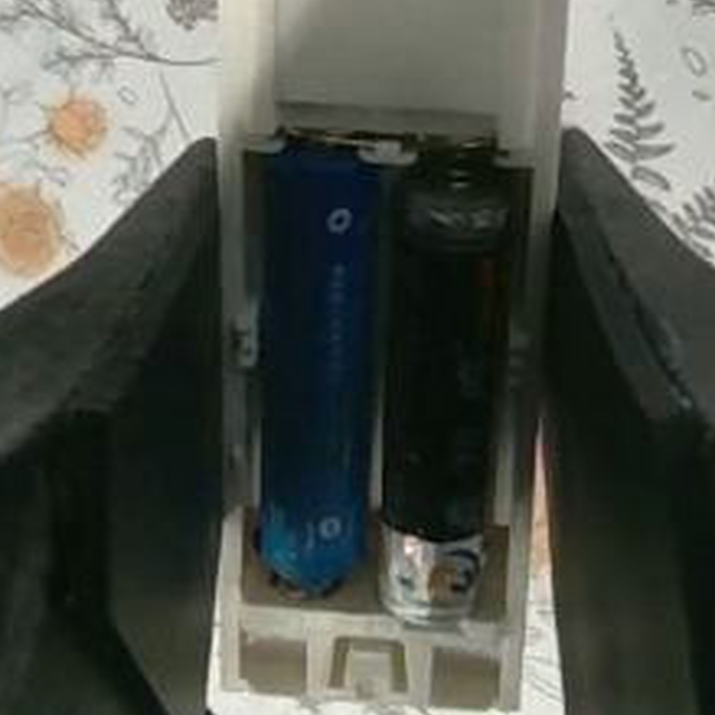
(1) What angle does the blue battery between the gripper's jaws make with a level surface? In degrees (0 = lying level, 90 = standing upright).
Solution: 17°.
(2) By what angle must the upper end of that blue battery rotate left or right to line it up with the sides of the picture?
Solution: Turn it 1° left.
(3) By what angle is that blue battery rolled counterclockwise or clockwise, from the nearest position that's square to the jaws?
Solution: 3° clockwise.
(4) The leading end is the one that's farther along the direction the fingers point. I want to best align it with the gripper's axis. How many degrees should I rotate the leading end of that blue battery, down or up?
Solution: Turn it 53° down.
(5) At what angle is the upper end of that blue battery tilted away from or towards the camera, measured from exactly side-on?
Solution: 29° towards.
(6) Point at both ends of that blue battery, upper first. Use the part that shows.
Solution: [320, 148] and [311, 595]
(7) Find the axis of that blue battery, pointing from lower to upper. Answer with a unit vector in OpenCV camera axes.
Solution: (0.02, -0.88, -0.47)
